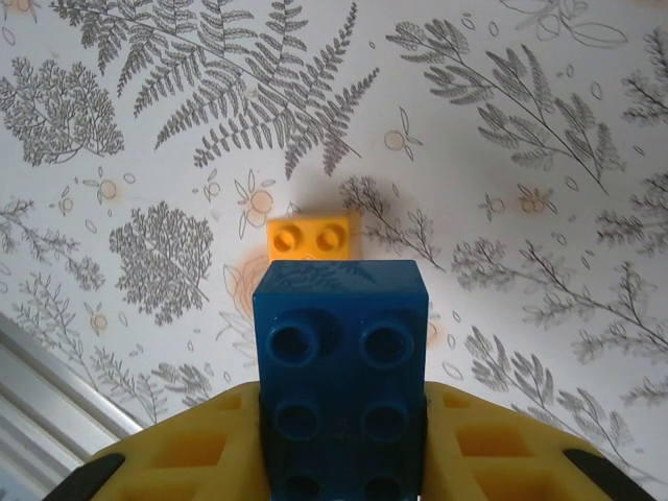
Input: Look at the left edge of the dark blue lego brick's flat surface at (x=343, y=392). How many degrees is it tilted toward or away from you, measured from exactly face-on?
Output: 4 degrees away.
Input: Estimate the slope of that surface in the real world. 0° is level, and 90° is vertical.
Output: 5 degrees.
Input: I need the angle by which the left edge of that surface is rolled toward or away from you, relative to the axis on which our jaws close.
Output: 5 degrees away.
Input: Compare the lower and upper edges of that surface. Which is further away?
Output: Lower.
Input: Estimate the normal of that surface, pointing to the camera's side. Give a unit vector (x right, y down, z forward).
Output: [-0.09, 0.15, -0.99]
